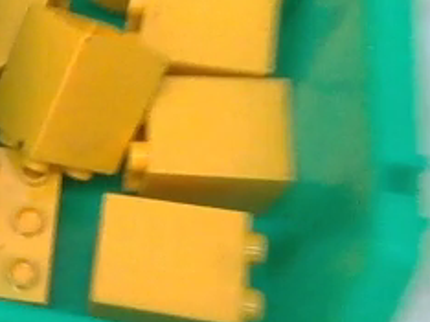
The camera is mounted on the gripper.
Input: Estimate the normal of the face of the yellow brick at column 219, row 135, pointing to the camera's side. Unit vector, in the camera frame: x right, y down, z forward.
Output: x=0.22, y=-0.40, z=-0.89
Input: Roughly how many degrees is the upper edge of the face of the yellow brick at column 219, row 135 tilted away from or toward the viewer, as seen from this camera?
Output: away by 26°
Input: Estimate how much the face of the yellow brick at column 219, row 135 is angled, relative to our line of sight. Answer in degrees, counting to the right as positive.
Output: 14
